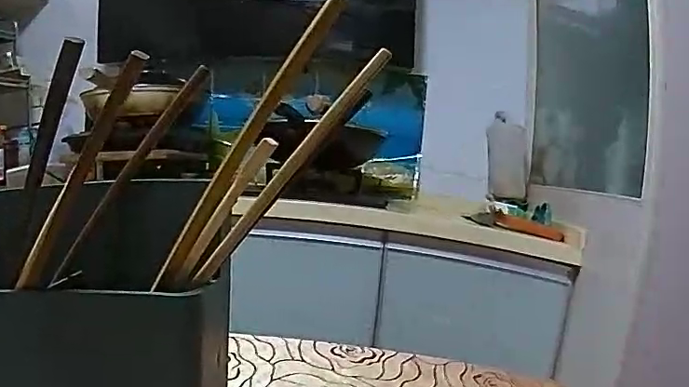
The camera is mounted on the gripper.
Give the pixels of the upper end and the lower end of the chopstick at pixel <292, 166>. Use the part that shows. <391, 52> and <196, 288>
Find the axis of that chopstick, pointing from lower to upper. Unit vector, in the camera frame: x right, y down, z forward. x=0.63, y=-0.77, z=0.10
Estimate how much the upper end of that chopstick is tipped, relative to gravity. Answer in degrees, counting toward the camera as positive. -6
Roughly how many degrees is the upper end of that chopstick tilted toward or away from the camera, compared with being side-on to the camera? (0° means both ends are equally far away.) away from the camera by 5°
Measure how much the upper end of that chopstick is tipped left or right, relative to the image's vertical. right by 40°
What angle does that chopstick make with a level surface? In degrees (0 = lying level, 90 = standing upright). 55°
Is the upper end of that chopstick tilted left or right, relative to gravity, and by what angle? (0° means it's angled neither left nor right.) right by 35°
